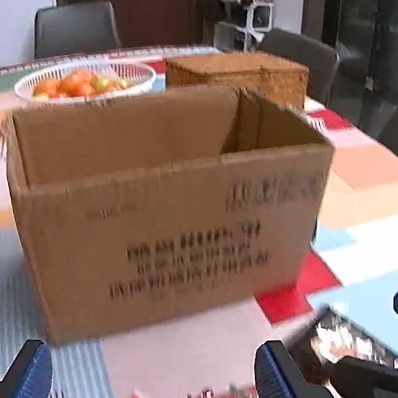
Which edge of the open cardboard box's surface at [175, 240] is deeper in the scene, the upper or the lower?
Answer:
lower
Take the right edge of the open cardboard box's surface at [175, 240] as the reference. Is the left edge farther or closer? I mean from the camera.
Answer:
closer
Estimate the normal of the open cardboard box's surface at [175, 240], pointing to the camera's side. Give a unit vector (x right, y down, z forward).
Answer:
[0.37, 0.55, -0.75]
